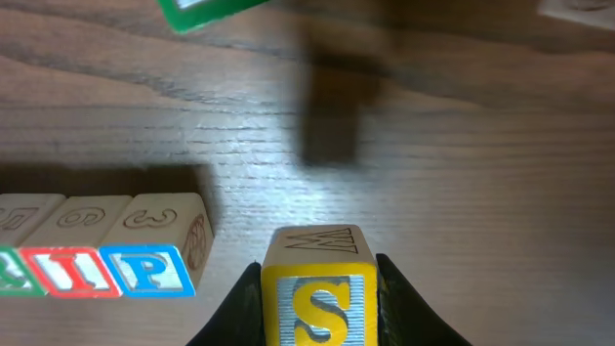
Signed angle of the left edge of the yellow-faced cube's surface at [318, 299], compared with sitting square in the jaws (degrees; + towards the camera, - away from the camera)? 1
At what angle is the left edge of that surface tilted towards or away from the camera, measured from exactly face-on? 3 degrees towards
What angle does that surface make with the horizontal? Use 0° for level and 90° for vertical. 25 degrees
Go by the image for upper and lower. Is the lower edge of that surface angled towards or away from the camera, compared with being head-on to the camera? Away
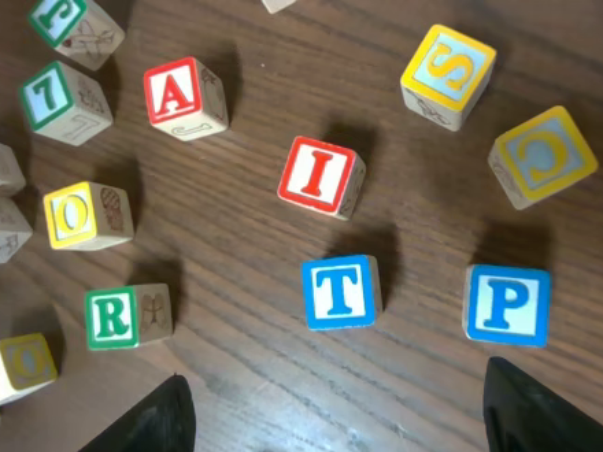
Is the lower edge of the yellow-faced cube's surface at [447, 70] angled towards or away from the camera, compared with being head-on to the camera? Towards
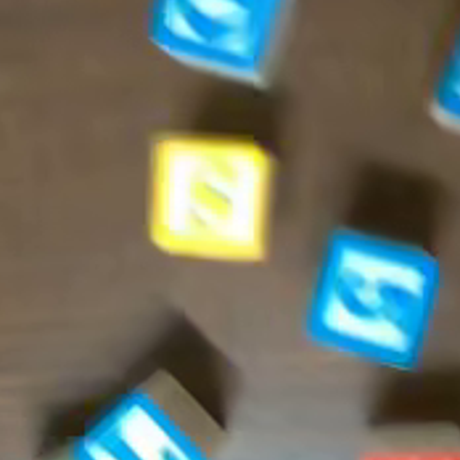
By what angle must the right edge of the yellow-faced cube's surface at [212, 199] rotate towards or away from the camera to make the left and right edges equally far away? Turn it 12 degrees away from the camera
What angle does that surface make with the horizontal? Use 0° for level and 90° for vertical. 2 degrees
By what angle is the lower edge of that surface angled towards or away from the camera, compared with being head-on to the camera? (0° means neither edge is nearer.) 2 degrees away
